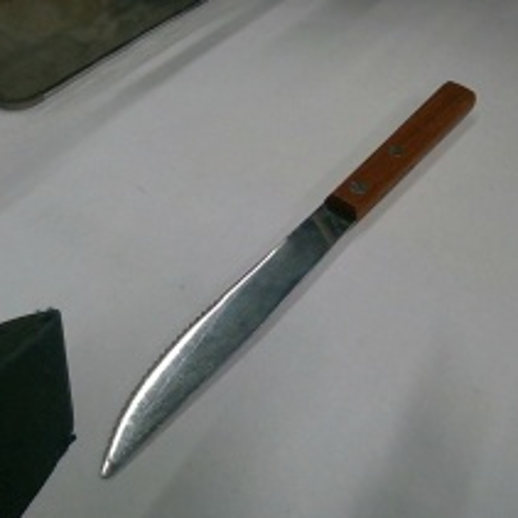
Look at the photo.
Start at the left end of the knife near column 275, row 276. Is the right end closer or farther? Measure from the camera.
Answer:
farther
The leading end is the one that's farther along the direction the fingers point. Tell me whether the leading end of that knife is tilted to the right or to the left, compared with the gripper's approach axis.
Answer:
right
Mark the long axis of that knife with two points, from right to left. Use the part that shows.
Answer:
column 465, row 87 and column 89, row 463
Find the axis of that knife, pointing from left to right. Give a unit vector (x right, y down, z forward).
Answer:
x=0.63, y=-0.59, z=0.50
